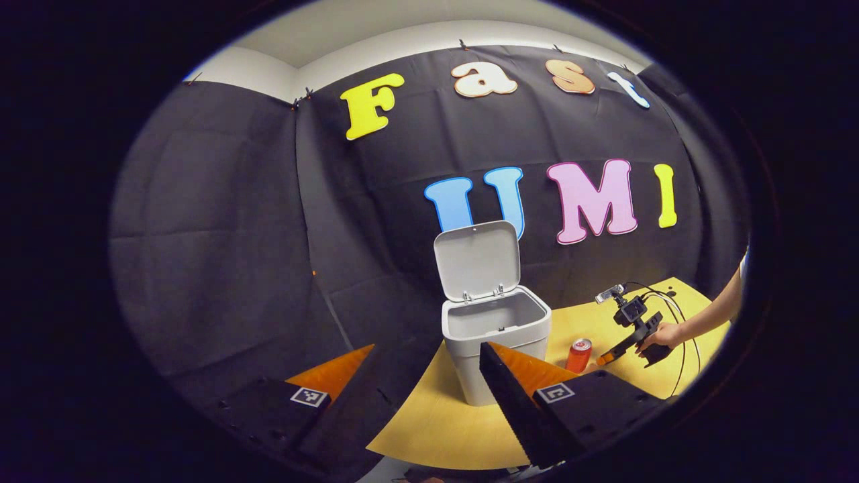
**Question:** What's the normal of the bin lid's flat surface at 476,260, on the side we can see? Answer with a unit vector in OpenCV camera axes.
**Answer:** x=0.01, y=0.28, z=-0.96

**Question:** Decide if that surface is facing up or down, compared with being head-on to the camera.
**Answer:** down

